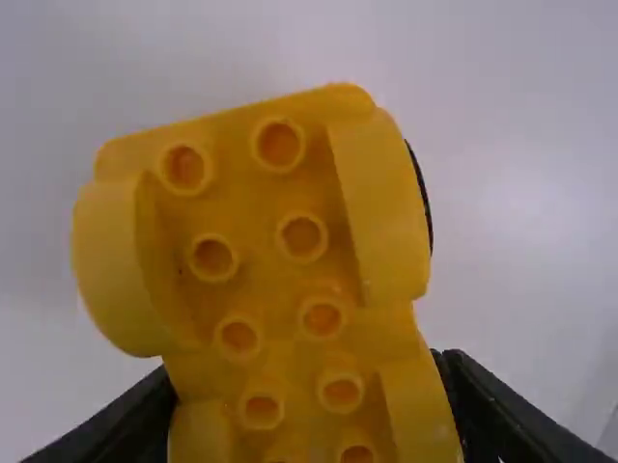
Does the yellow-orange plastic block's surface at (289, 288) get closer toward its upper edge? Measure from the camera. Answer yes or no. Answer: Yes.
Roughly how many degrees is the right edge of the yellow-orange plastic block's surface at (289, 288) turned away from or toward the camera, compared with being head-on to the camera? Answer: Toward by 4 degrees.
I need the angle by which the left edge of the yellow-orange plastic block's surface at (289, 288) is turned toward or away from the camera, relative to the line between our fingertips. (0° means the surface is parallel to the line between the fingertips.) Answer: Toward by 1 degree.
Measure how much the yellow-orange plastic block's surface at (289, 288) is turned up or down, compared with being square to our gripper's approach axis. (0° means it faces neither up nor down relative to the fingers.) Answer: Up by 15 degrees.
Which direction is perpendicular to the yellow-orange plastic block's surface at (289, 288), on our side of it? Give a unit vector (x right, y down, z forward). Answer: [-0.01, 0.19, -0.98]
